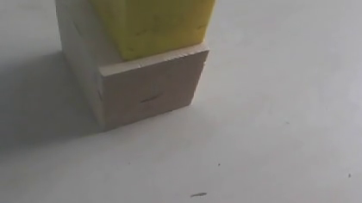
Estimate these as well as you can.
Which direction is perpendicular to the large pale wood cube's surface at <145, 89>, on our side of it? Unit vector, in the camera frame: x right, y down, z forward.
[0.43, 0.81, -0.40]
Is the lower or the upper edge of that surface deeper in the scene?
Lower
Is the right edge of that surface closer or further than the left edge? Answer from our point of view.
Further
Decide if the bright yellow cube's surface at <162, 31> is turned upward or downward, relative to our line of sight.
Down
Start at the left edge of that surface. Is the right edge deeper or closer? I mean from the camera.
Deeper
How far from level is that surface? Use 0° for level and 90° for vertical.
89°
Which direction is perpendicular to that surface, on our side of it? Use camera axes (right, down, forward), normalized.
[0.41, 0.81, -0.43]
